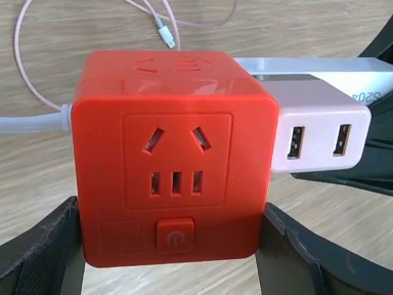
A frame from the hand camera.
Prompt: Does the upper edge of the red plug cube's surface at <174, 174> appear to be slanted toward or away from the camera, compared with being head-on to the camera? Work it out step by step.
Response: Normal (right, down, forward): [0.18, 0.42, -0.89]
Result: Toward the camera.

